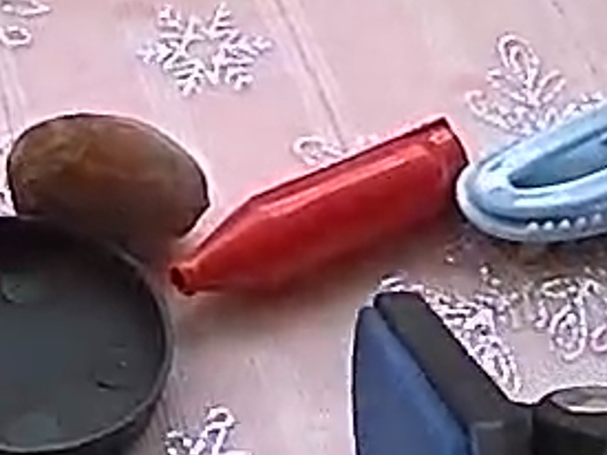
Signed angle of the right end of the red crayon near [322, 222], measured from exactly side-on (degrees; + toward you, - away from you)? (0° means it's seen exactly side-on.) -31
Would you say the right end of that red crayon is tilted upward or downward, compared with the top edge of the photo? Up.
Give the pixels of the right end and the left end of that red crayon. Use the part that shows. [470, 158] and [173, 285]
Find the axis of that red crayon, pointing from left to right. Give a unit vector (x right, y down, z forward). (0.80, -0.34, 0.50)
